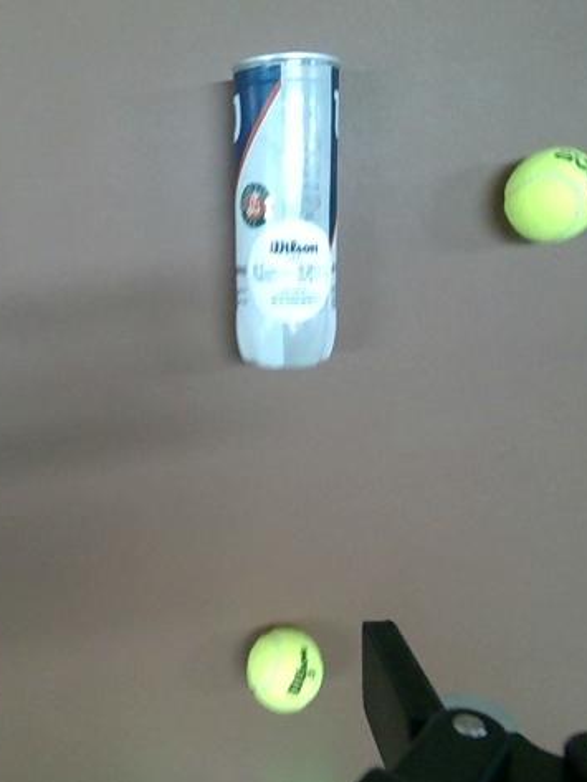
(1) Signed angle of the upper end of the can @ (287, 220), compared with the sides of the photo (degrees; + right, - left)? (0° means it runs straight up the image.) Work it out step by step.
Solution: Ends: upper (293, 53); lower (282, 368)
Result: 2
